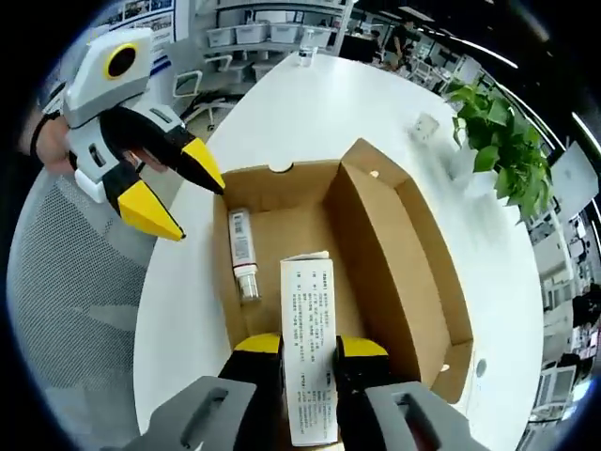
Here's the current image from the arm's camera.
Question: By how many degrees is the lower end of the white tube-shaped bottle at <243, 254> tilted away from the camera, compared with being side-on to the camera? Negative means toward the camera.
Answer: -20

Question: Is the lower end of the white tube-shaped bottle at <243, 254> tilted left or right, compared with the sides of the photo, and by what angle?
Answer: Right by 9°

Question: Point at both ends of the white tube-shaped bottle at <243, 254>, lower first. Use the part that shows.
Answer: <251, 300> and <237, 209>

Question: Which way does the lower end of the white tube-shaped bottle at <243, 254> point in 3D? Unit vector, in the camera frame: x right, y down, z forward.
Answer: (0.24, 0.88, -0.41)

